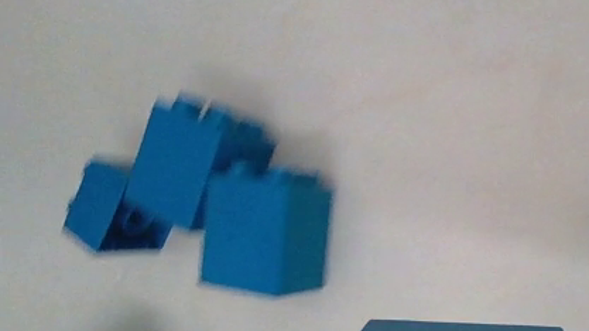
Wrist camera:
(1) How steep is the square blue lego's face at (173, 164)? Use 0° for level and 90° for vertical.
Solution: 1°
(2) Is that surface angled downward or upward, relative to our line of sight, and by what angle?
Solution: 6° up
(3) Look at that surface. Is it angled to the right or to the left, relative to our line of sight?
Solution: left
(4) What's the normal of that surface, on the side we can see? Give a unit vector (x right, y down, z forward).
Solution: [-0.52, -0.09, -0.85]
